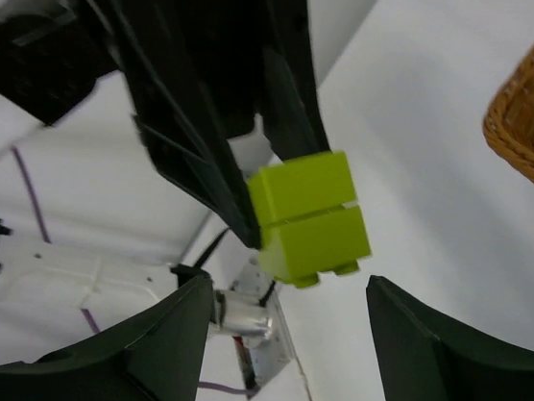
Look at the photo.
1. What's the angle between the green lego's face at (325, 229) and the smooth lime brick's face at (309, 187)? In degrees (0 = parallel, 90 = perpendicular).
2°.
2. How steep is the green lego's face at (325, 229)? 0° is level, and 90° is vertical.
67°.
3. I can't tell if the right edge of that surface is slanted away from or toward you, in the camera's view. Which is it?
Away from me.
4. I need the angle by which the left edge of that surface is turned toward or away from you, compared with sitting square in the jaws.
Toward me by 13°.
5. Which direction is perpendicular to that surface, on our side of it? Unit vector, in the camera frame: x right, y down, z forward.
[0.15, -0.08, -0.99]
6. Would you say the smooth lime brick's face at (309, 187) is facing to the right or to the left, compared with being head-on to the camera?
To the right.
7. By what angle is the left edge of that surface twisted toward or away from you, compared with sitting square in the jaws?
Toward me by 14°.
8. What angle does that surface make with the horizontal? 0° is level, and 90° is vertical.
68°.
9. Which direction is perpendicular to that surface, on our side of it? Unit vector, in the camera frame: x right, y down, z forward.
[0.18, -0.09, -0.98]
